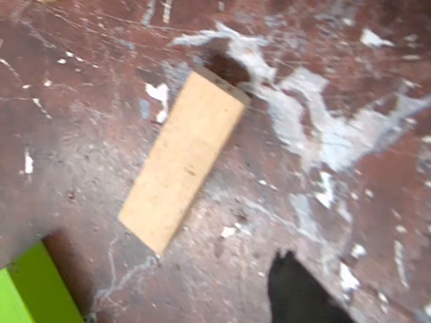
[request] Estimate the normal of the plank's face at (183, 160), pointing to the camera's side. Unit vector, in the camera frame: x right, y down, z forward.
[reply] x=-0.28, y=0.30, z=-0.91
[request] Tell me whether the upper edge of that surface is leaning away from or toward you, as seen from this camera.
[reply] toward me
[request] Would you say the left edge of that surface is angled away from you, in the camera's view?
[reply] yes
